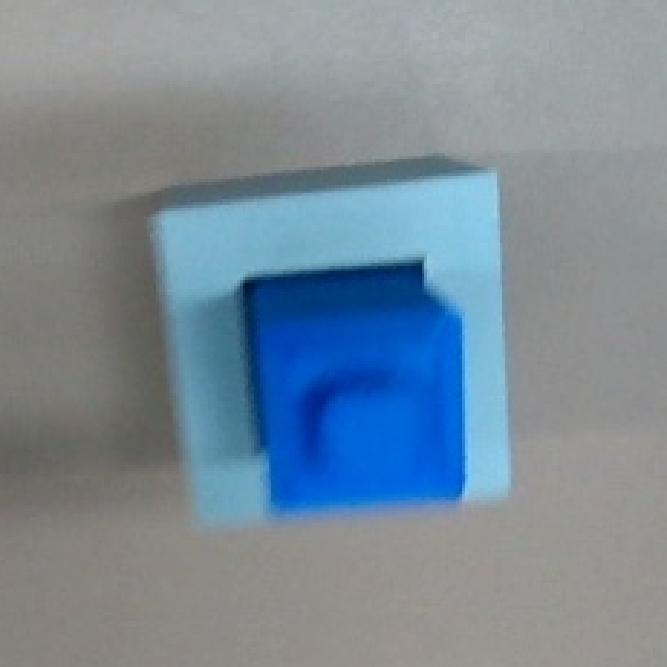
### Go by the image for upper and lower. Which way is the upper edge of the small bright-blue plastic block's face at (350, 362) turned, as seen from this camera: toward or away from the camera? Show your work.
Normal (right, down, forward): x=0.05, y=0.19, z=-0.98
Result: toward the camera

